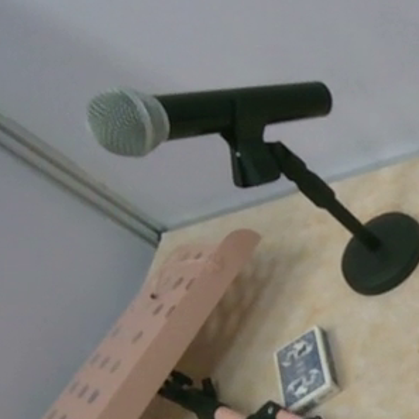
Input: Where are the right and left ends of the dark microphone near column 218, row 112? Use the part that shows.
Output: column 331, row 98 and column 90, row 128
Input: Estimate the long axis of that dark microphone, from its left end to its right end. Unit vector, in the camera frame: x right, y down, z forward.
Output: (0.78, -0.26, 0.57)
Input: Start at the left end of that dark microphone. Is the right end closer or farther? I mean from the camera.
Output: farther
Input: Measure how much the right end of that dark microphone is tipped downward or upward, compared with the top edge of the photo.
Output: up by 7 deg
